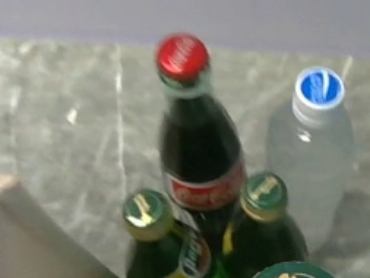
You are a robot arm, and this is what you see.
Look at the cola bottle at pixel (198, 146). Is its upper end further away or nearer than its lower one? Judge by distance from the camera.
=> Nearer
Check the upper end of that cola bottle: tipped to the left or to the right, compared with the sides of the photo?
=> Left
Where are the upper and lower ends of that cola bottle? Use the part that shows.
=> (179, 33) and (215, 252)
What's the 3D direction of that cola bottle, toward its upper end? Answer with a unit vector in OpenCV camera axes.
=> (-0.11, -0.64, -0.76)
